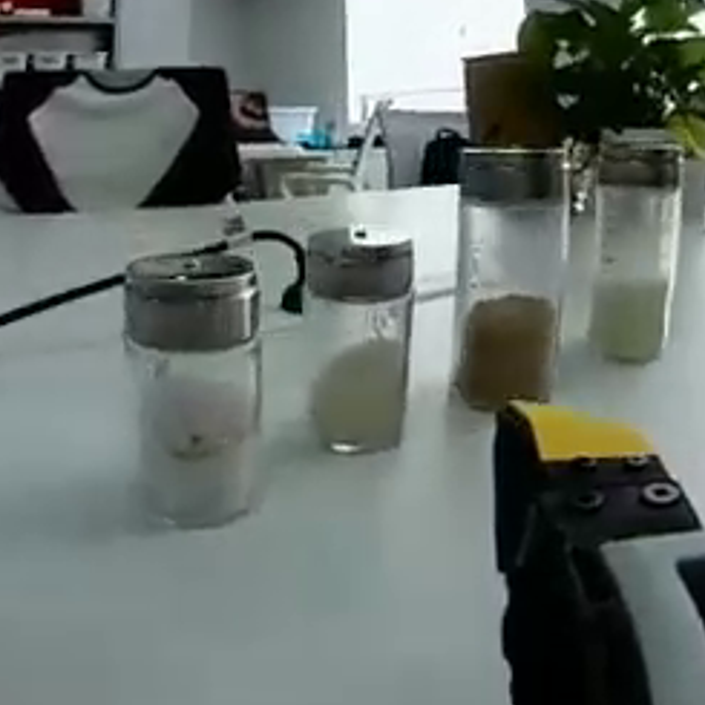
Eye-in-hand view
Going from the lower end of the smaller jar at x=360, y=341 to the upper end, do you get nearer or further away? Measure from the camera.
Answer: nearer
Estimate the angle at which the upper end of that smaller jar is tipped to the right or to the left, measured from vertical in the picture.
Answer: 2 degrees to the right
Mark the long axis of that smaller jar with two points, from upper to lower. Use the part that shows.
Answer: x=362, y=228 and x=355, y=453
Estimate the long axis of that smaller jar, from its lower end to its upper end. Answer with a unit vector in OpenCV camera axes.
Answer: (0.01, -0.95, -0.32)
